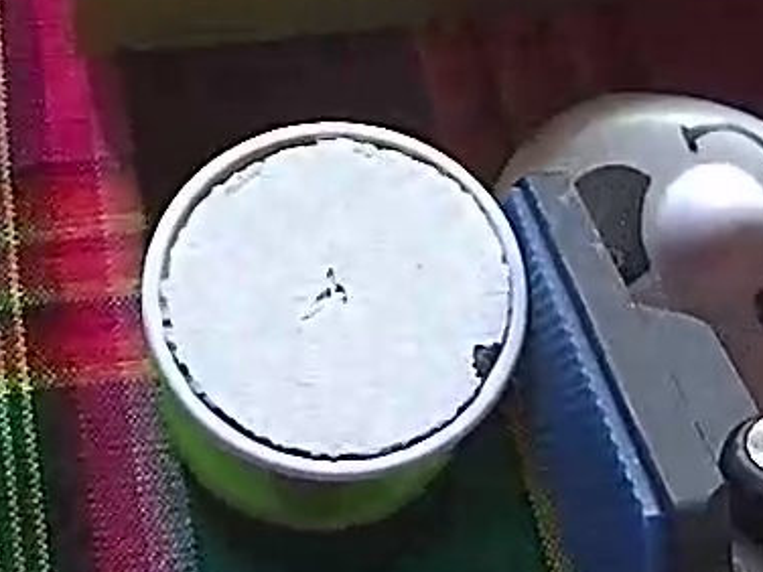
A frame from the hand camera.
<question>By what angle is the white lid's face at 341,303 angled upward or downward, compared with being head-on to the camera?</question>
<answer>19° upward</answer>
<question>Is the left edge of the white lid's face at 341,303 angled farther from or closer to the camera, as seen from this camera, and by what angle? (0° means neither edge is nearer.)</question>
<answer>8° closer to the camera</answer>
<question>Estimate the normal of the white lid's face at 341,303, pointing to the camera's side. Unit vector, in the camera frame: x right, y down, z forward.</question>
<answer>x=0.16, y=-0.34, z=-0.93</answer>
